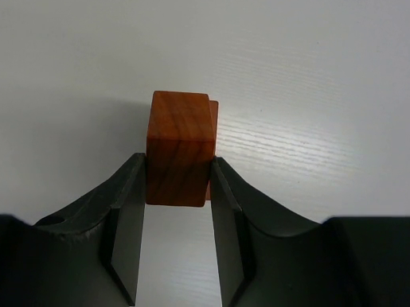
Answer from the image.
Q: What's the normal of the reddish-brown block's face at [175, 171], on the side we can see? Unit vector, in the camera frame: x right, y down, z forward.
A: (0.04, 0.60, -0.80)
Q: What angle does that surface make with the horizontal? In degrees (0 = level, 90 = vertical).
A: 34 degrees
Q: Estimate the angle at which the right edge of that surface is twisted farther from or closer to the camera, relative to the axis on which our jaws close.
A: 2 degrees closer to the camera
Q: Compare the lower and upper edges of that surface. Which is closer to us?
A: The upper edge
